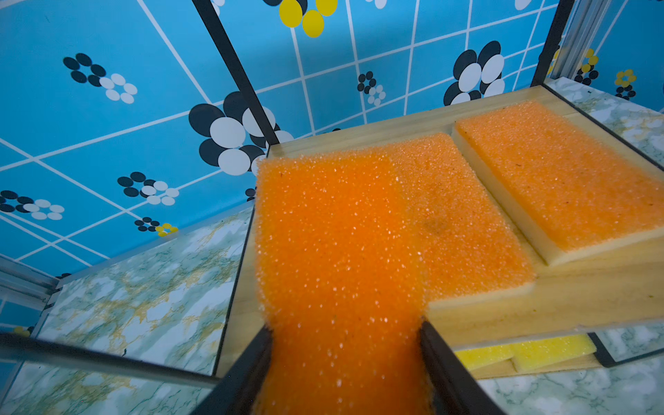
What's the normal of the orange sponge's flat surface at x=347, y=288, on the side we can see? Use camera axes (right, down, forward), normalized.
x=-0.01, y=-0.46, z=-0.89

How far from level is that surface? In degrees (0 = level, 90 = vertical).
18°

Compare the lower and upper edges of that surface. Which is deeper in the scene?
upper

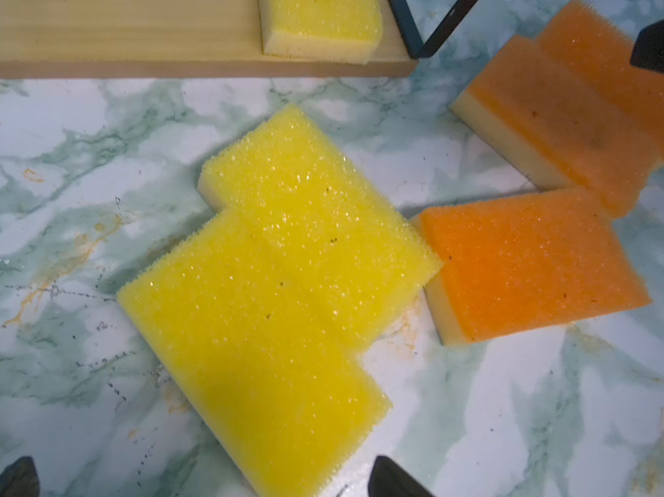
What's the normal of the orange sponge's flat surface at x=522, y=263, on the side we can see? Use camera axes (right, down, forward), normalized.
x=0.44, y=-0.37, z=-0.82

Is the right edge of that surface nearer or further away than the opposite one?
further away

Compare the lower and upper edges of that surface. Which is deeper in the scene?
upper

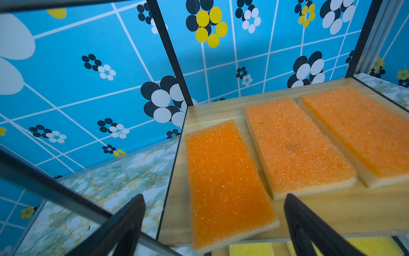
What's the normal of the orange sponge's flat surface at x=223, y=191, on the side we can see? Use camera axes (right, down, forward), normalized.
x=-0.25, y=-0.70, z=-0.67

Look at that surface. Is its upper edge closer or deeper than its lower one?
deeper

